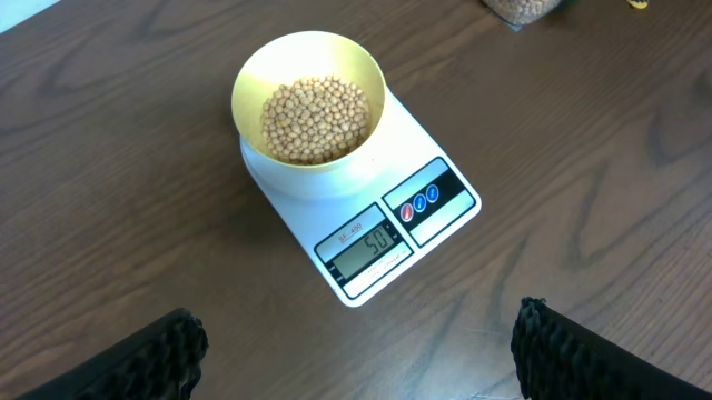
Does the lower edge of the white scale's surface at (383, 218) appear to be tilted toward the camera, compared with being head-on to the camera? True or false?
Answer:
true
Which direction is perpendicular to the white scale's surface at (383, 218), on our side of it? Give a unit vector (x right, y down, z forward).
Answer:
x=0.06, y=-0.21, z=-0.98
